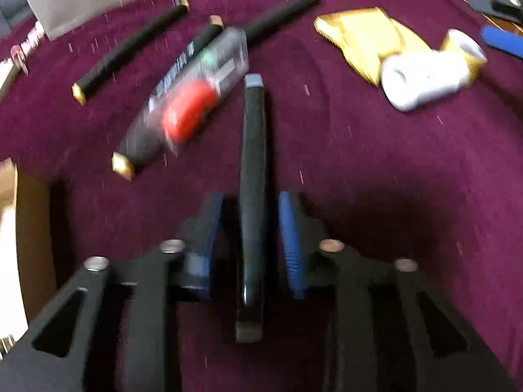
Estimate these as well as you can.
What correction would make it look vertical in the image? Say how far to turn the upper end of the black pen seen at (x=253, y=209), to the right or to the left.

turn it left by 1 deg

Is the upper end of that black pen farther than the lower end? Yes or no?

yes

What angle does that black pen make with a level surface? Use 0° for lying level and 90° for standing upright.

4 deg

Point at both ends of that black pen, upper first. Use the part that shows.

(x=255, y=73) and (x=250, y=343)

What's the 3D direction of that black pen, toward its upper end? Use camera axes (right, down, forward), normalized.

(0.00, -0.93, 0.37)

